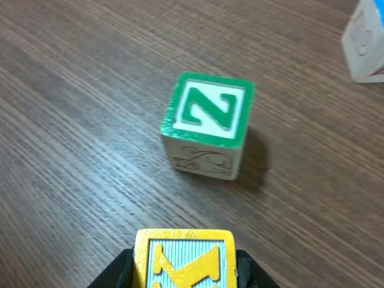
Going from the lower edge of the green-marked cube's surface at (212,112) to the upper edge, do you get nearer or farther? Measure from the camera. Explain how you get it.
Normal (right, down, forward): [-0.09, -0.43, -0.90]
Result: Farther

